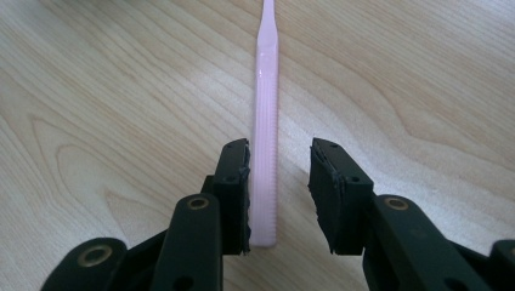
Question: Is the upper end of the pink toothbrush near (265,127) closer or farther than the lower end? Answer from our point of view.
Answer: farther

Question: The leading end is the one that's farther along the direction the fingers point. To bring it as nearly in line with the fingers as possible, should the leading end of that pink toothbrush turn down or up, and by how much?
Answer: turn it 59° down

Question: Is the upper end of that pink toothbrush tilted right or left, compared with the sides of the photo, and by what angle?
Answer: 2° right

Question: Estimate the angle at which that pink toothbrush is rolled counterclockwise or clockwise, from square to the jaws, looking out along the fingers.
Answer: 2° clockwise

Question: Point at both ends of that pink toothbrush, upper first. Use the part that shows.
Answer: (269,0) and (261,246)

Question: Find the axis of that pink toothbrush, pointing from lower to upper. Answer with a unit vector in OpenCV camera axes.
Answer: (0.04, -0.97, 0.23)

